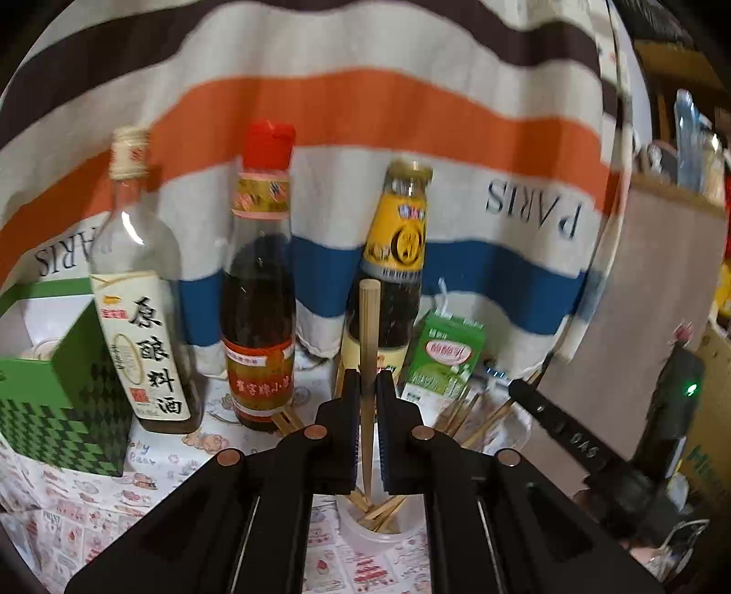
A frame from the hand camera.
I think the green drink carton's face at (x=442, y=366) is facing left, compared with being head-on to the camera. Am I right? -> yes
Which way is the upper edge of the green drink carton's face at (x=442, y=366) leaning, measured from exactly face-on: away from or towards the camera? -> towards the camera
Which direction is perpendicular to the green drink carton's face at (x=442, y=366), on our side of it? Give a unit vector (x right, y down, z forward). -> x=-0.38, y=0.29, z=-0.88
